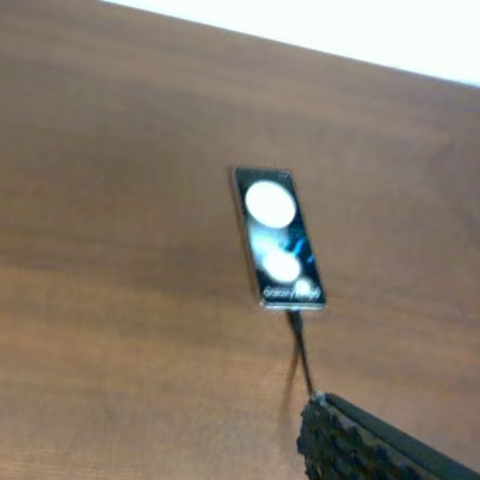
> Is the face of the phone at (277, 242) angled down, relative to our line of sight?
No.
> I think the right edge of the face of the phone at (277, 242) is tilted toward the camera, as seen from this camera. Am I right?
No.
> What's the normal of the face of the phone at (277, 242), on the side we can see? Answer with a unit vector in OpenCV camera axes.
x=0.40, y=-0.48, z=-0.78
